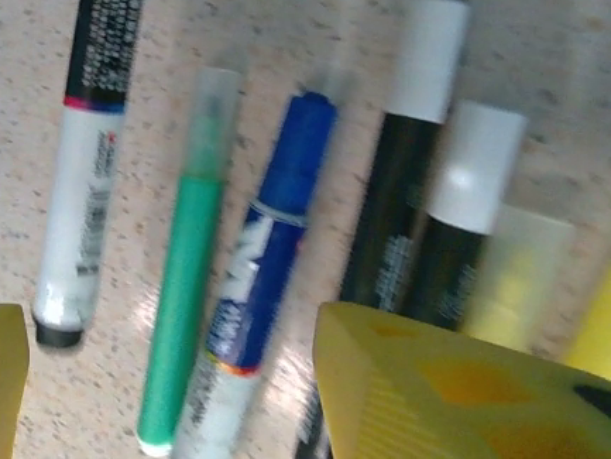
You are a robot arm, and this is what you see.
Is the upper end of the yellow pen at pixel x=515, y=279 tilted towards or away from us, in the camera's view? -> towards
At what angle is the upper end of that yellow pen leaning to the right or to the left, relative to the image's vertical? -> right by 21 deg
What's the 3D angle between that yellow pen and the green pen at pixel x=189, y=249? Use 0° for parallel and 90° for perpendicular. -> 6 deg
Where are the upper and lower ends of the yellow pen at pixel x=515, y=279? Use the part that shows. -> x=539, y=214 and x=490, y=345
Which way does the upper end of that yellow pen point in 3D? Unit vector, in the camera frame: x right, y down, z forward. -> [0.28, -0.92, -0.28]
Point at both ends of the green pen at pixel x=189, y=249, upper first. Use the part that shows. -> x=221, y=68 and x=152, y=456
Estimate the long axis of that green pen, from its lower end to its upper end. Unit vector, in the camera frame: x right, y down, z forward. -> [0.21, -0.95, -0.22]
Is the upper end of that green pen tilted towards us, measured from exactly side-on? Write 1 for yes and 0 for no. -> 1
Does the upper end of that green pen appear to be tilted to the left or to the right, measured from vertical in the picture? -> right
